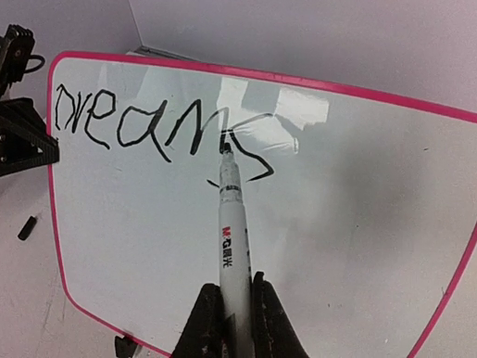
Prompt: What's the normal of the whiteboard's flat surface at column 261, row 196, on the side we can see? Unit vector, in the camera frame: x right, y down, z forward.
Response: (-0.33, 0.29, -0.90)

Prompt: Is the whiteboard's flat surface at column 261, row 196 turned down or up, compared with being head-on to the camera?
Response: down

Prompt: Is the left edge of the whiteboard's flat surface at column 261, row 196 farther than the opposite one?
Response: yes

